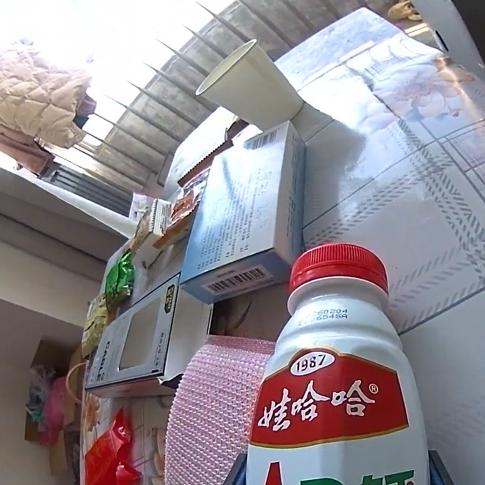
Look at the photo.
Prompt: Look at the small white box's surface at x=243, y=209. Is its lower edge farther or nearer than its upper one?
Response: Nearer.

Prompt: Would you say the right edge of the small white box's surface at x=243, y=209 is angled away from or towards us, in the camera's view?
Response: Towards.

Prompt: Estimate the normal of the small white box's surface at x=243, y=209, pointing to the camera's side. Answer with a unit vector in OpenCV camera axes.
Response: (-0.59, -0.55, -0.59)

